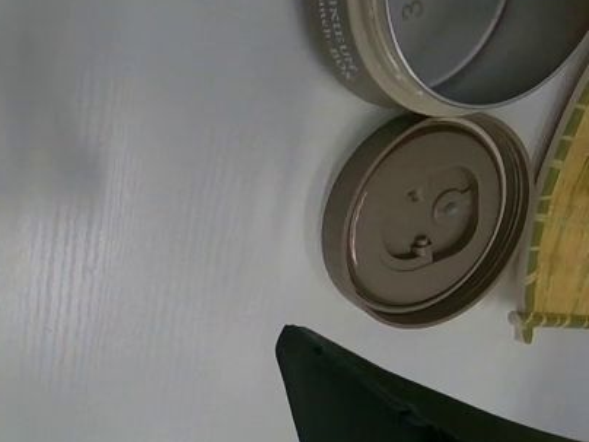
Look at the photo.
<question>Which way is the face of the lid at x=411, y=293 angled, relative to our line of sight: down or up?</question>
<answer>down</answer>
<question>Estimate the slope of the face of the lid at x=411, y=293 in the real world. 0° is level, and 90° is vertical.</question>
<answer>1 degree</answer>
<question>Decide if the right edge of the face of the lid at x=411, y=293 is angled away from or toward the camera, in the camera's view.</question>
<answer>away</answer>
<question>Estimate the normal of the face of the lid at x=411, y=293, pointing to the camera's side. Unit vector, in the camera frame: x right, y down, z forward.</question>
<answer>(0.51, 0.26, -0.82)</answer>
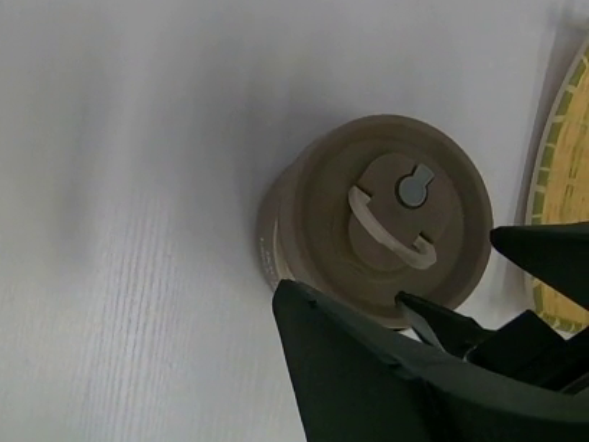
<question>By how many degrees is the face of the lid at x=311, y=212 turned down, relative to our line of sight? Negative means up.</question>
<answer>-7</answer>
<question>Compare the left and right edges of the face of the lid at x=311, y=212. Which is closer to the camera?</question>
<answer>left</answer>
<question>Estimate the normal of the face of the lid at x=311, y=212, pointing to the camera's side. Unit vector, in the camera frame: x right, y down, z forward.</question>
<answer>(0.32, -0.09, -0.94)</answer>
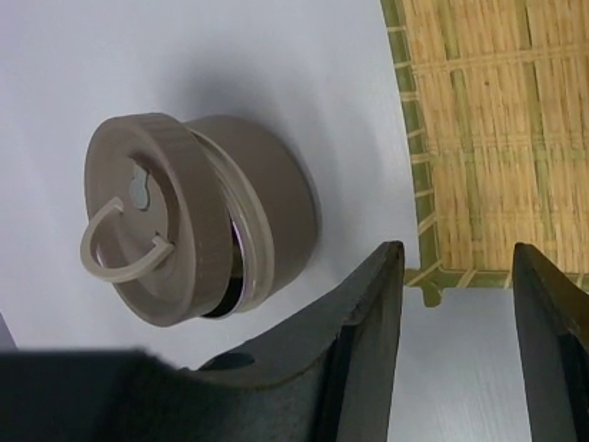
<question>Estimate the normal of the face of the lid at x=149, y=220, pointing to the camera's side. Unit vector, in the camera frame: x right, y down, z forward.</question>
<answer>(-0.78, 0.26, -0.57)</answer>
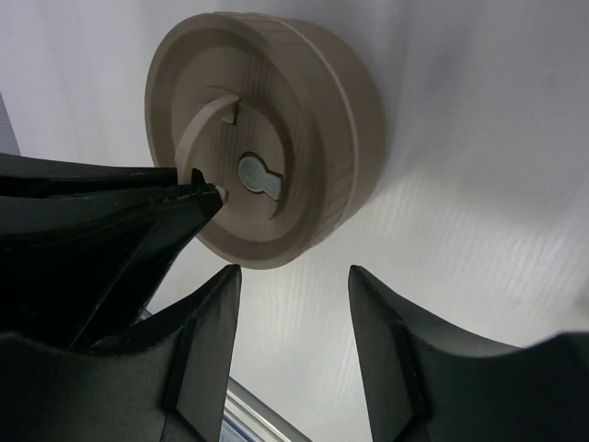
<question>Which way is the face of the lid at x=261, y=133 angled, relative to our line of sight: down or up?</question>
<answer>down</answer>
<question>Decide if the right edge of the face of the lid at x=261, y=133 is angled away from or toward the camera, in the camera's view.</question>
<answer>toward</answer>
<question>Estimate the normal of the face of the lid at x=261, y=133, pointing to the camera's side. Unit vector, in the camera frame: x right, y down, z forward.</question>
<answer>(-0.59, 0.36, -0.72)</answer>
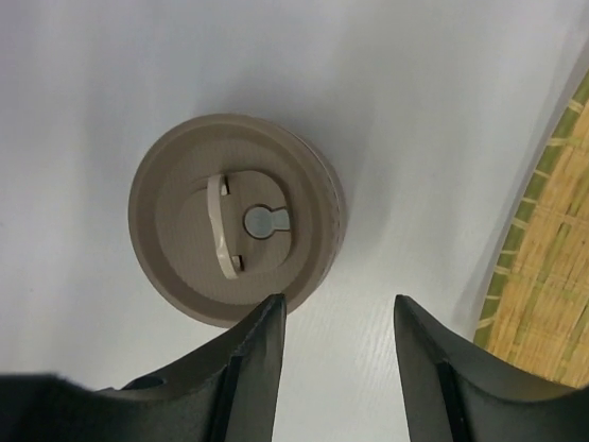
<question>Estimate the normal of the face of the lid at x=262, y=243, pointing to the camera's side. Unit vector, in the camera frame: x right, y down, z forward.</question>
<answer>(-0.33, 0.14, -0.93)</answer>
